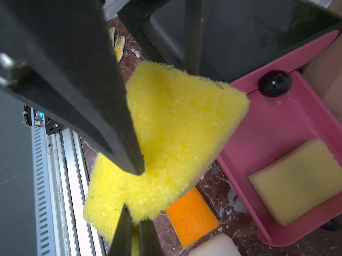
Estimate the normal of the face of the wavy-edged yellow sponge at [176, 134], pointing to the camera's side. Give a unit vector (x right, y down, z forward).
(-0.26, -0.24, -0.93)
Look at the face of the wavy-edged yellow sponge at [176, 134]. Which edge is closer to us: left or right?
Right
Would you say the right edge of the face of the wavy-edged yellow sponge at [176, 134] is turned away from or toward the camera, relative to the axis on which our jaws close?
Toward
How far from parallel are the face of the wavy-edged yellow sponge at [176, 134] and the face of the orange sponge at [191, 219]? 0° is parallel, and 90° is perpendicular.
18°
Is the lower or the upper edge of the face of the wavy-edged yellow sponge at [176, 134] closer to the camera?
Lower
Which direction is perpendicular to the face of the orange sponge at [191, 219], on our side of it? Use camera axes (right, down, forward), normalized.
(0.03, -0.38, -0.93)
